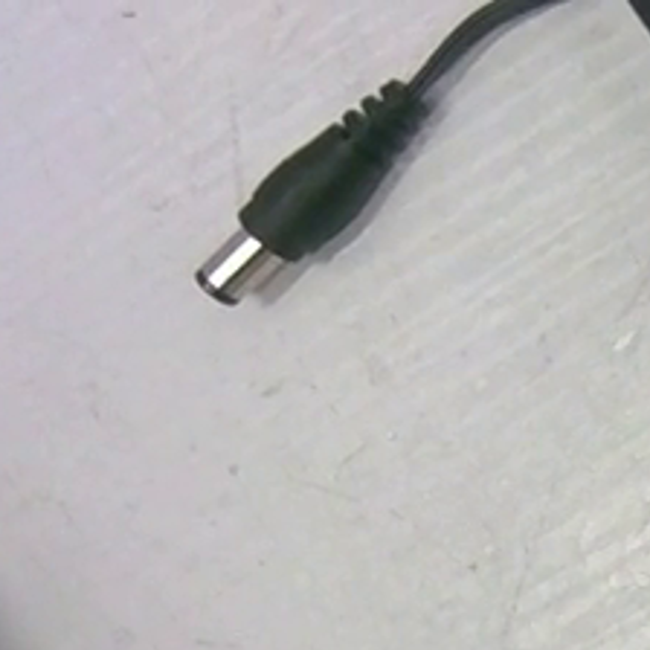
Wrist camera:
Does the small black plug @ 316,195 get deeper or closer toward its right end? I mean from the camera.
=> Closer
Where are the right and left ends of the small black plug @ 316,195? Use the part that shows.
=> 417,95 and 213,298
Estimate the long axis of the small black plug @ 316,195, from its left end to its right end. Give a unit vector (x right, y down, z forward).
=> [0.64, -0.70, -0.31]
